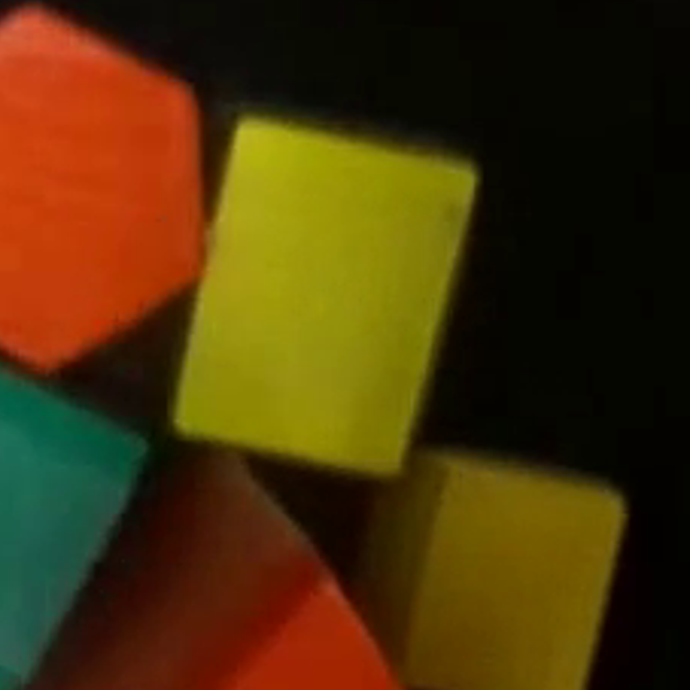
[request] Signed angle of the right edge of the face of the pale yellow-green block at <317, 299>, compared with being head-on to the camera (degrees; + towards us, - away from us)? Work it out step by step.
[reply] Normal (right, down, forward): (0.09, 0.13, -0.99)
Result: -4
